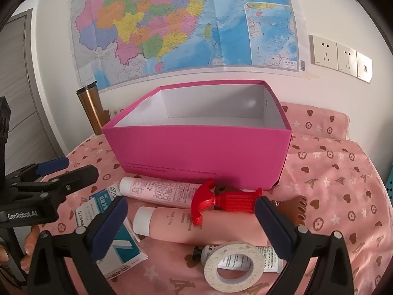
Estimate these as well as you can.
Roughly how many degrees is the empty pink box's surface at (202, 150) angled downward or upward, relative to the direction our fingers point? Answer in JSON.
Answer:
{"direction": "down", "degrees": 27}
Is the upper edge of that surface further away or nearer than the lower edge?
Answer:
Nearer
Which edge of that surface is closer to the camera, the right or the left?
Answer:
The right edge
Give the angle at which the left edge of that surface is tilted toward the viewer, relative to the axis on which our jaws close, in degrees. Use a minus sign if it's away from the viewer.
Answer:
-18
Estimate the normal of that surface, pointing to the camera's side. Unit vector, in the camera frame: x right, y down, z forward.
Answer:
x=-0.28, y=0.60, z=-0.75
